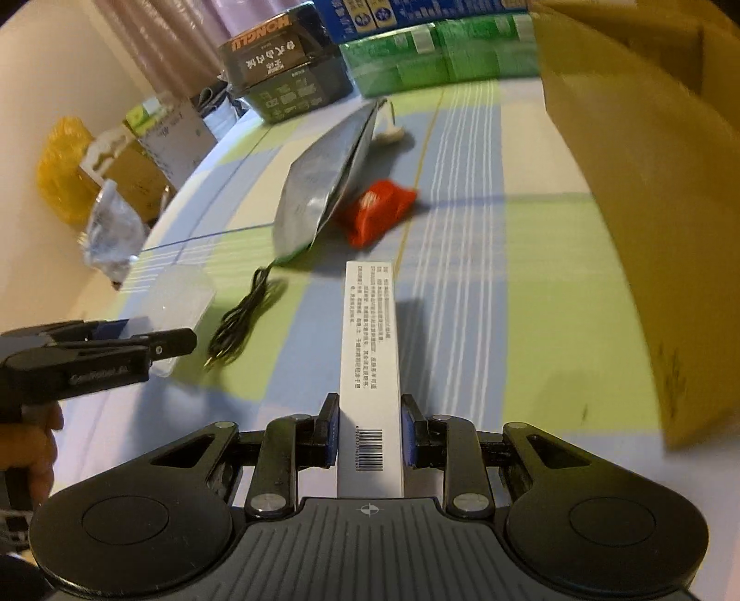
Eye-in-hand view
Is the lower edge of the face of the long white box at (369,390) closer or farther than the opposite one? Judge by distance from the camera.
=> Closer
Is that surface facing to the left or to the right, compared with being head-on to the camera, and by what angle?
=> To the left by 3 deg
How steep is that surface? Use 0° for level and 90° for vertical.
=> 18 deg
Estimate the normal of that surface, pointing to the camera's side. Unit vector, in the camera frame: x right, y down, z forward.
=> (-0.04, -0.62, -0.79)
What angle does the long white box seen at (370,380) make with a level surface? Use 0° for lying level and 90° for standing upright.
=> 2 deg
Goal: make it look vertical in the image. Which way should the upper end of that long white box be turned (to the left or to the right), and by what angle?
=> Turn it to the right by 1 deg
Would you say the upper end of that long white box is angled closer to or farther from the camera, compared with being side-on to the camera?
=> Farther from the camera
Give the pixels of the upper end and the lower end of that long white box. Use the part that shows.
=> (368,261) and (372,498)
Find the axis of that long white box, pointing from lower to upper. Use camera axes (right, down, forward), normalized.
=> (-0.01, -0.79, 0.62)
